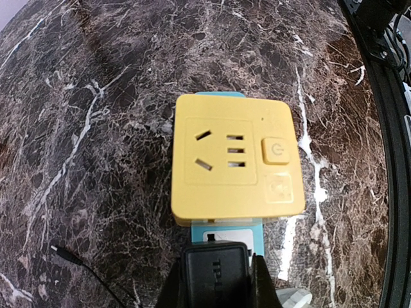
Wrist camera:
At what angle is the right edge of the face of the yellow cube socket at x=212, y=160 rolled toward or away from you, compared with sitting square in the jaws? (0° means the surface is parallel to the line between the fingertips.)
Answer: away from me by 6°
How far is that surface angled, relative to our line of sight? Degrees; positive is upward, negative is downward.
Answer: 18
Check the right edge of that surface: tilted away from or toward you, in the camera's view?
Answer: away from me
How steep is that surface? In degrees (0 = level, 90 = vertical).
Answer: 4°
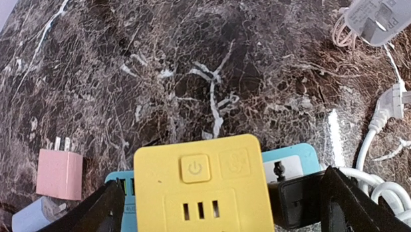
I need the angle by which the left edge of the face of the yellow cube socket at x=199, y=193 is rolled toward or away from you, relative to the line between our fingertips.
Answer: away from me by 3°
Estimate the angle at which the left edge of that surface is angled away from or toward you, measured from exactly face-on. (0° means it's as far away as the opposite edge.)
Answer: away from me by 6°
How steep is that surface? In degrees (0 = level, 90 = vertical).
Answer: 3°
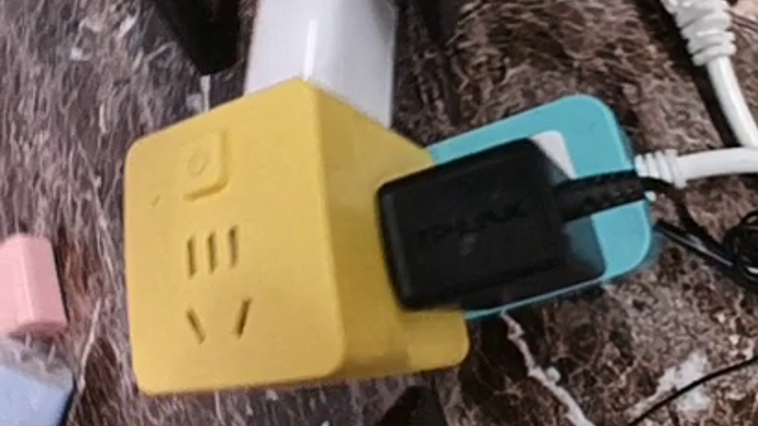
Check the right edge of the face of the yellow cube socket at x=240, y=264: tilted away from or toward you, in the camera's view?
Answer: toward me
